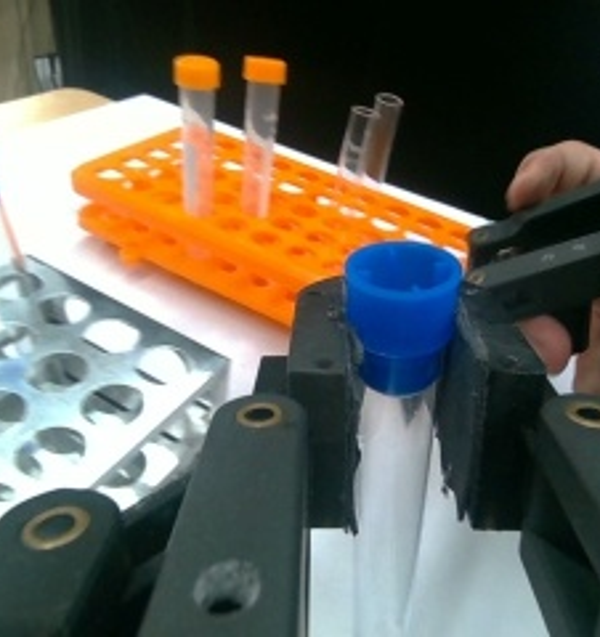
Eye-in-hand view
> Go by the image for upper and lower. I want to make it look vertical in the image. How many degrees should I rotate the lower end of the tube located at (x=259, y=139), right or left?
turn it right by 4°
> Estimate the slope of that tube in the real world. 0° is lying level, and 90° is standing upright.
78°
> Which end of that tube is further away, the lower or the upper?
lower
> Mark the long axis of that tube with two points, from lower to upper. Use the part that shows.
(x=254, y=215) and (x=265, y=58)
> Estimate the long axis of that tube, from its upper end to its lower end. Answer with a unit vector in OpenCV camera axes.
[-0.10, 0.89, 0.45]
